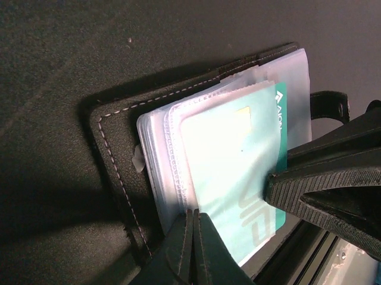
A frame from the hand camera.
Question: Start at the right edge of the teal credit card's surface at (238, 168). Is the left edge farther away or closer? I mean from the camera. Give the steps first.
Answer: Normal (right, down, forward): (0.60, 0.18, -0.78)
Result: Closer.

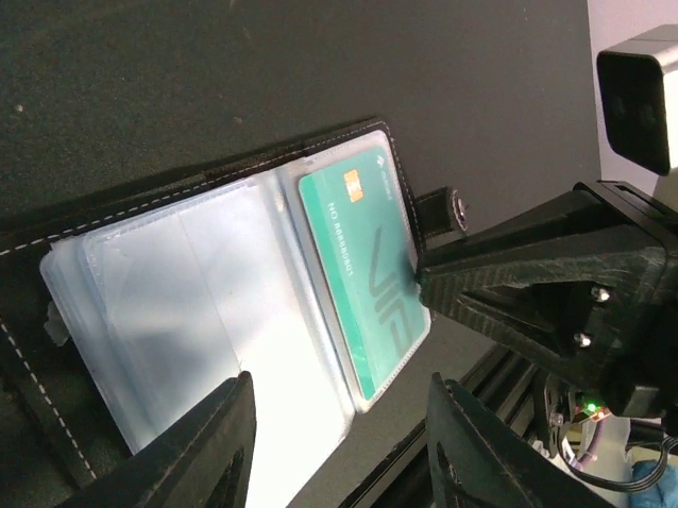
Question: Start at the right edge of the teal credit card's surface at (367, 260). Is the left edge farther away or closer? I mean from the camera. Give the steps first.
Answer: Normal (right, down, forward): (0.75, -0.01, -0.66)
Result: Closer.

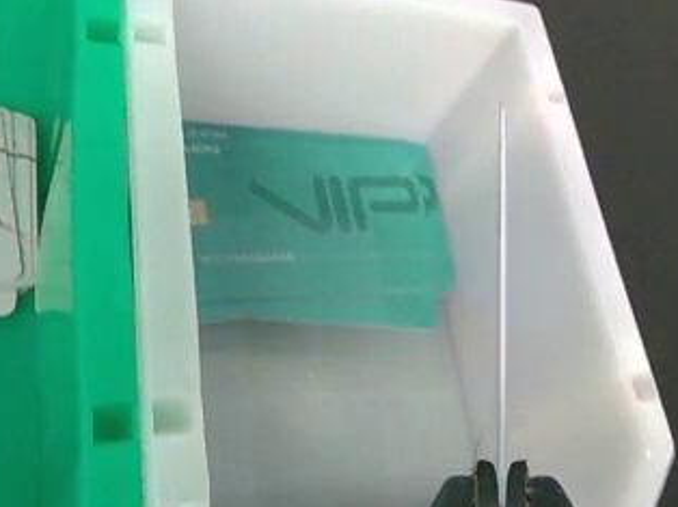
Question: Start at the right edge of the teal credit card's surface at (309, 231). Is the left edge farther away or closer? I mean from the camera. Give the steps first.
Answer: Normal (right, down, forward): (0.32, -0.40, -0.86)
Result: Closer.

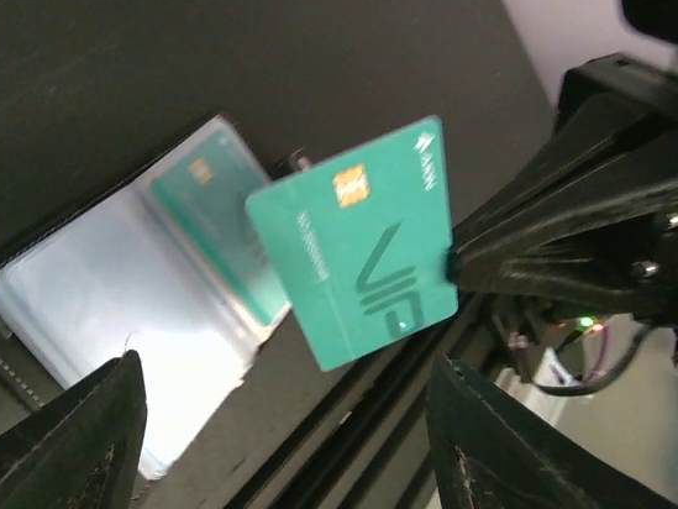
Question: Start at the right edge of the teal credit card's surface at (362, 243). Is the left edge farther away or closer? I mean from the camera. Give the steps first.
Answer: Normal (right, down, forward): (0.34, 0.61, -0.72)
Result: Closer.

